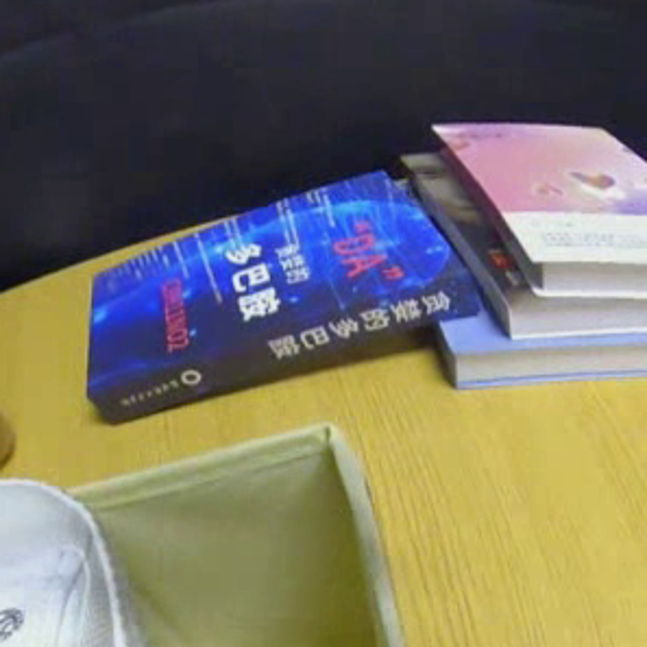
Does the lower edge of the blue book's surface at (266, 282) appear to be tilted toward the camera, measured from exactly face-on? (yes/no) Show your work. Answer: Normal (right, down, forward): x=-0.33, y=-0.72, z=-0.62
Result: yes
